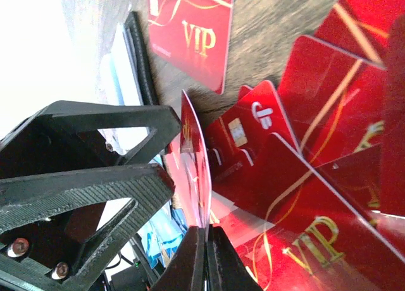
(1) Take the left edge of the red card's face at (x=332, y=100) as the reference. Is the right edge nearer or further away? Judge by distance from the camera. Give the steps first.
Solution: Normal (right, down, forward): (-0.87, 0.21, -0.45)
Result: Nearer
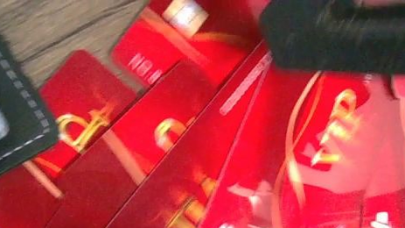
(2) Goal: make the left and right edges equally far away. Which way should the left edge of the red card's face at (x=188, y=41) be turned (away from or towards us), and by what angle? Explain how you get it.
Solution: Normal (right, down, forward): (0.30, -0.28, -0.91)
Result: Turn it away from us by 17°
